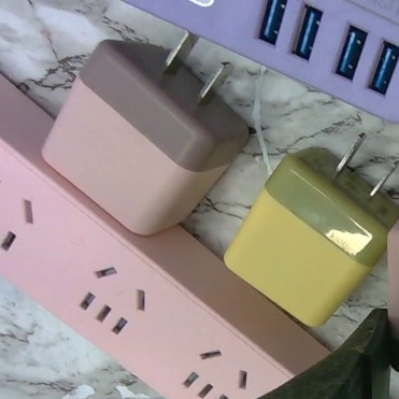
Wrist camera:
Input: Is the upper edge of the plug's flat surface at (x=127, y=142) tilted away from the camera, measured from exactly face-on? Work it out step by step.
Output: Normal (right, down, forward): [-0.55, 0.25, -0.79]
Result: Nope
